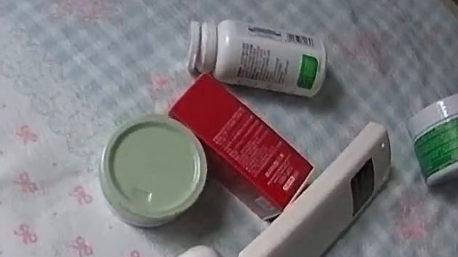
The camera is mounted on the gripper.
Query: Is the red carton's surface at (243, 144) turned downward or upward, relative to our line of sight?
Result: upward
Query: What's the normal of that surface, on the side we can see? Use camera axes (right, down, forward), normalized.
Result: (0.26, -0.37, -0.89)
